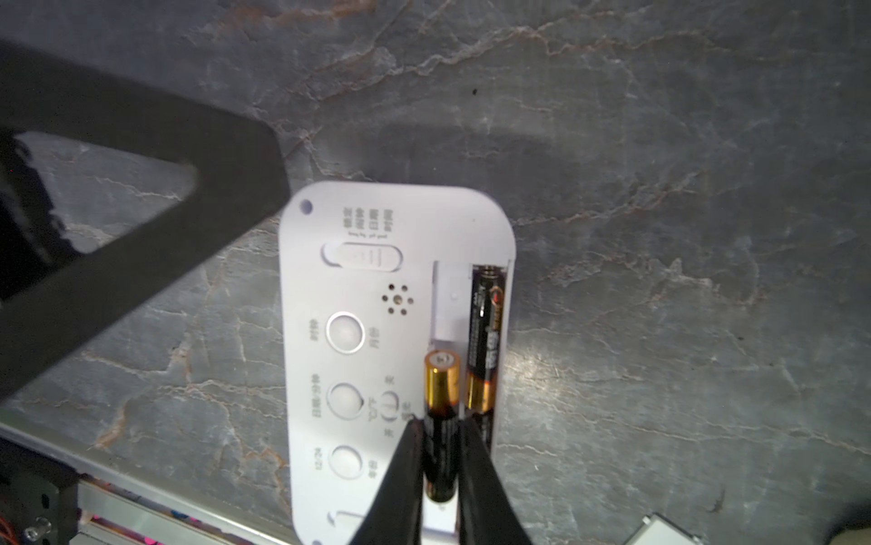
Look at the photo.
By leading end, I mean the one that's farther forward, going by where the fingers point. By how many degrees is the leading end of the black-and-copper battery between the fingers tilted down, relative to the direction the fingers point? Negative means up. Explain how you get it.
Ends: upper 442,349; lower 441,502
Axis, lower to upper (right, down, forward): (0.01, -0.98, -0.19)
Fingers: (0.01, -0.47, 0.88)
Result: -73
